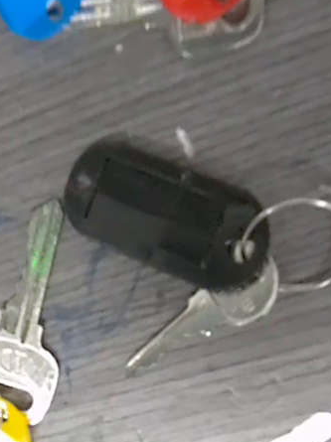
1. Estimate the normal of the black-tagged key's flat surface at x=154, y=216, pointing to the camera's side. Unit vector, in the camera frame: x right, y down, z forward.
[-0.14, -0.13, -0.98]
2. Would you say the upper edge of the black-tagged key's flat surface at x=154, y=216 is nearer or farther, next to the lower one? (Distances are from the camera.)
Farther
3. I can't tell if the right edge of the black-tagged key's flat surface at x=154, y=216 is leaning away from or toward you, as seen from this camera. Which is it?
Toward me
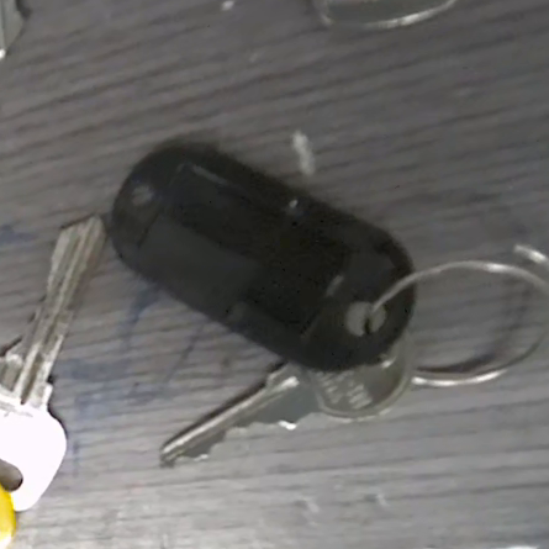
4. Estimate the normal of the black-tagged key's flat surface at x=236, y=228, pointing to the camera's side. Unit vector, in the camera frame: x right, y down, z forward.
[0.04, -0.03, -1.00]
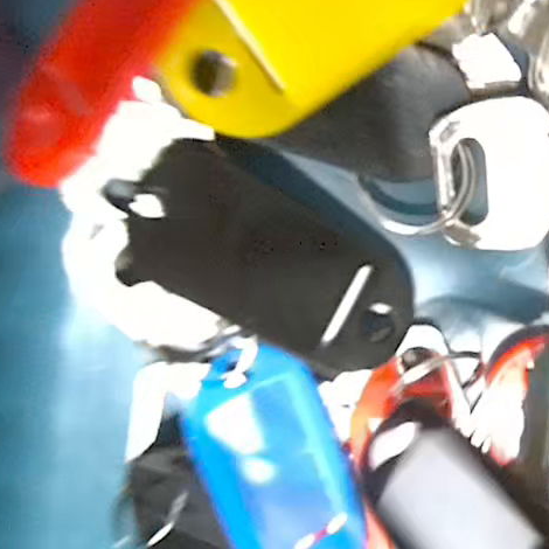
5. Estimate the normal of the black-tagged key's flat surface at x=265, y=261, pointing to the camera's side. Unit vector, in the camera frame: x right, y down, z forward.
[-0.17, 0.16, -0.97]
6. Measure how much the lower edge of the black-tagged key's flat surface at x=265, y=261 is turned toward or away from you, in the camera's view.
8 deg away from me
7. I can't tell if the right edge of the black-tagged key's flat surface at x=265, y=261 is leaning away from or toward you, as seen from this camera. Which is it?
Toward me
